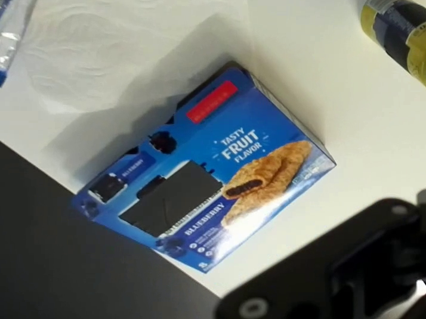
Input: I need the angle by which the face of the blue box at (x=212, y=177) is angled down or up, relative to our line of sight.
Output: 35° down
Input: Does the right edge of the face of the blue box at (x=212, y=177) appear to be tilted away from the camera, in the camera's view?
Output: yes
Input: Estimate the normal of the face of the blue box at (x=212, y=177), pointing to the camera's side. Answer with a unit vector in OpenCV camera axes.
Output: x=0.14, y=0.54, z=-0.83
